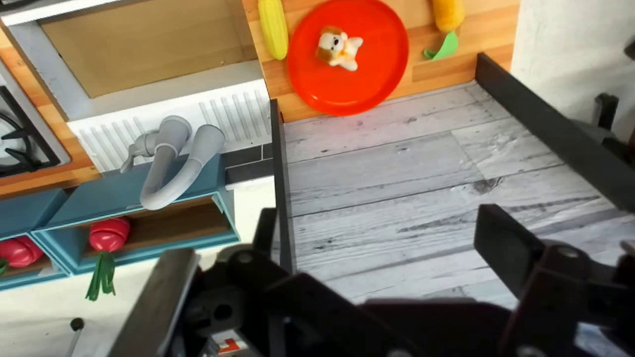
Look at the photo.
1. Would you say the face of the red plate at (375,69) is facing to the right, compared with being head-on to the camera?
Yes.
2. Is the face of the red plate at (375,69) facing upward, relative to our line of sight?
No.
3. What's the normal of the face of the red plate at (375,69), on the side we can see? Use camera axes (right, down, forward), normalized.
(0.11, 0.56, -0.82)
